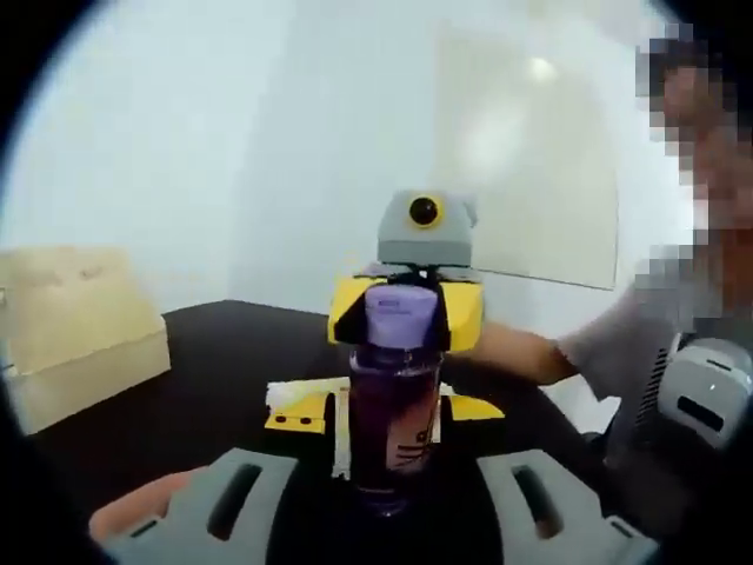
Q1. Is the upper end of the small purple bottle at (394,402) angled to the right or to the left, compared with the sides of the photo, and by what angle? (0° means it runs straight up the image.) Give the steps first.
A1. Ends: upper (403,285); lower (380,515)
Result: Right by 6 deg.

